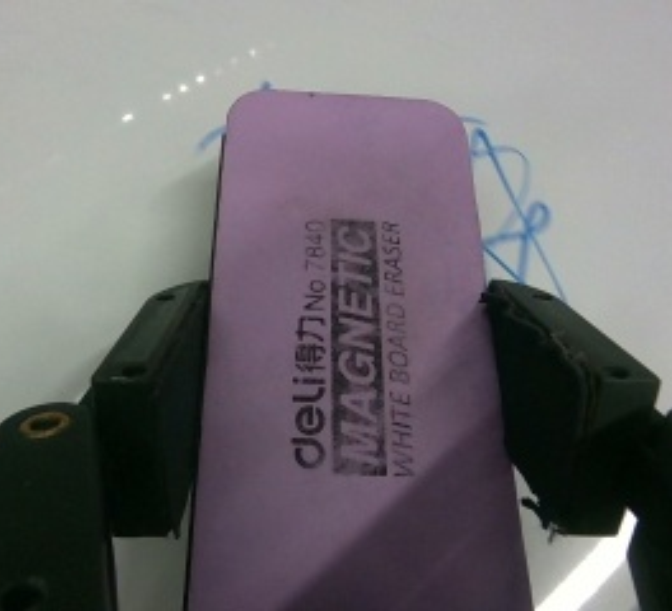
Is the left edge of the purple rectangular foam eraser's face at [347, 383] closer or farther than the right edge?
closer
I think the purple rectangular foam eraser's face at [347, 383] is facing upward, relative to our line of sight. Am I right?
yes
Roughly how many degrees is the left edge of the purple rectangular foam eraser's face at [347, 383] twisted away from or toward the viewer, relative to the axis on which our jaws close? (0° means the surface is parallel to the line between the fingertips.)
toward by 4°
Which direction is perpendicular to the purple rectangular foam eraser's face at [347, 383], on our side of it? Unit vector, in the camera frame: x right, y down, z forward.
x=0.14, y=-0.39, z=-0.91
